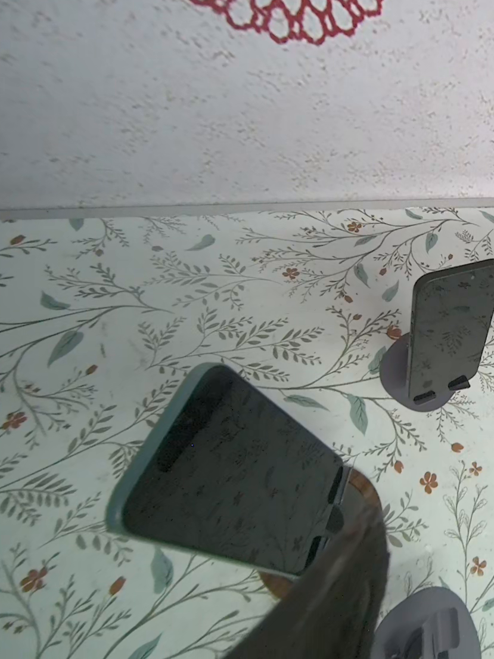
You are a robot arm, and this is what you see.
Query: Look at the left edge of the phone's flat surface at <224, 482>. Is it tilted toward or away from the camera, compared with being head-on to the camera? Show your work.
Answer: Normal (right, down, forward): (0.75, 0.04, -0.66)
Result: toward
